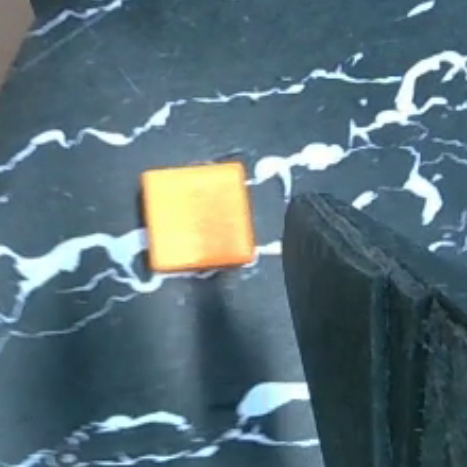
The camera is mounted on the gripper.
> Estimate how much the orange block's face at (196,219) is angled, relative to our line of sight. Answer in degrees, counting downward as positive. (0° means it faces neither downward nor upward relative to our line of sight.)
-5
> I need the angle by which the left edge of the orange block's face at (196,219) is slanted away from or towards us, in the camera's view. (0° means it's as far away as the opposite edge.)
4° towards.
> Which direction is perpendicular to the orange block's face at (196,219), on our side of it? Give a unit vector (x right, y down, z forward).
[0.11, -0.08, -0.99]
